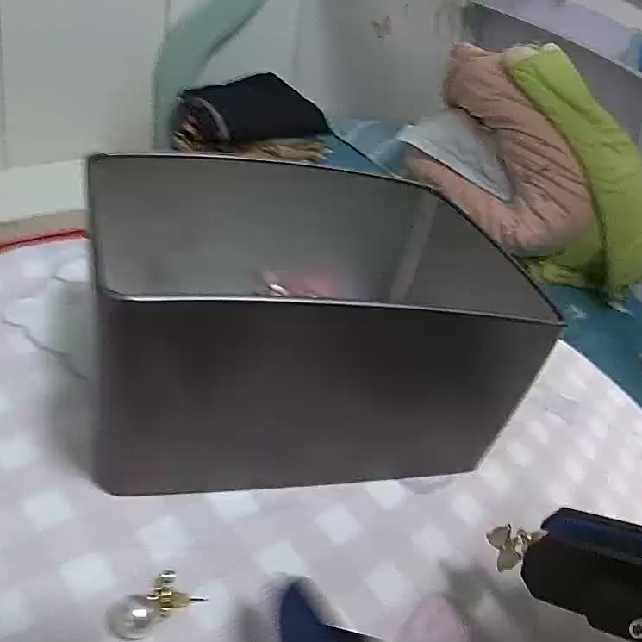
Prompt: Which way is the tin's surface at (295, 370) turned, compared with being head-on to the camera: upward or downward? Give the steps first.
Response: Normal (right, down, forward): [0.34, 0.60, -0.73]
Result: down

